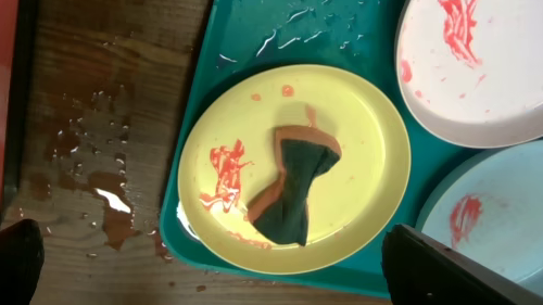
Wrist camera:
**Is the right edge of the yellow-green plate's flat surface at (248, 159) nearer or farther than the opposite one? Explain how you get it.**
Normal (right, down, forward): [0.20, 0.42, -0.89]
Result: Farther.

